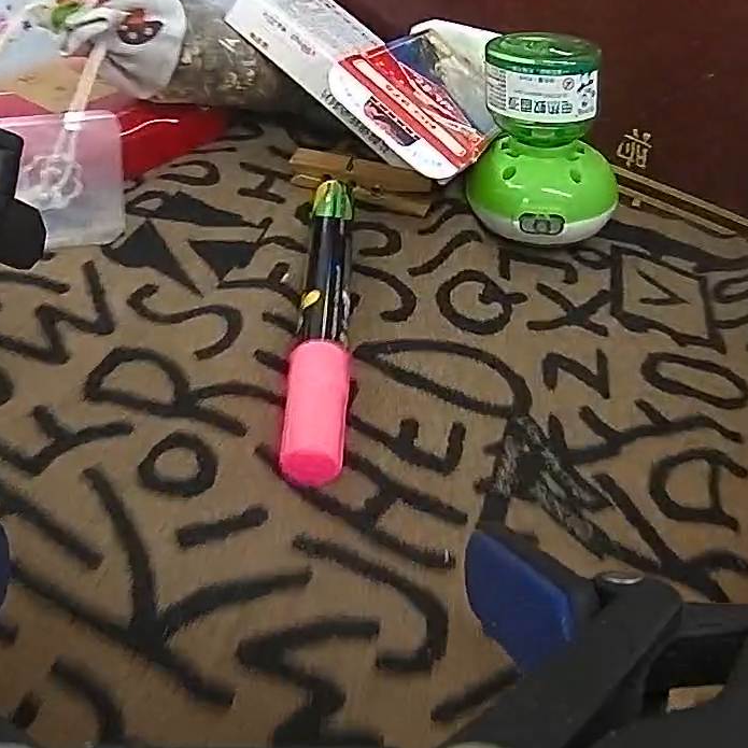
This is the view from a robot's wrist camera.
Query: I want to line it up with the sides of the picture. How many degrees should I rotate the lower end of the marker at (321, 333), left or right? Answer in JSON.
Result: {"turn": "right", "degrees": 5}
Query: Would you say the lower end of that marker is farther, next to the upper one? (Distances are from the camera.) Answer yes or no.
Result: No.
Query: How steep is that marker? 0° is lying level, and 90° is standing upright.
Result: 4 deg.
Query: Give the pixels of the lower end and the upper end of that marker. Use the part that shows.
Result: (306, 486) and (334, 180)
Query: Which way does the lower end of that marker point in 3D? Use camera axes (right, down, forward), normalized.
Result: (-0.02, 0.72, -0.70)
